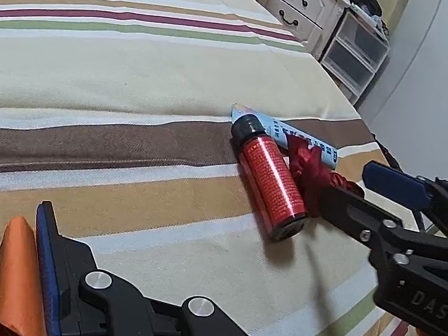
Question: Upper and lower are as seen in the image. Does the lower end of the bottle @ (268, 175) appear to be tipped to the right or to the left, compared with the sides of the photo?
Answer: Right.

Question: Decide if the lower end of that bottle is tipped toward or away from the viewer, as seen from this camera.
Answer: Toward.

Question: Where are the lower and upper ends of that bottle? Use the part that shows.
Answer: (292, 236) and (239, 117)

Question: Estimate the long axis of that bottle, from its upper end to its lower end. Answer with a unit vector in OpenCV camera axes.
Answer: [0.34, 0.78, -0.53]

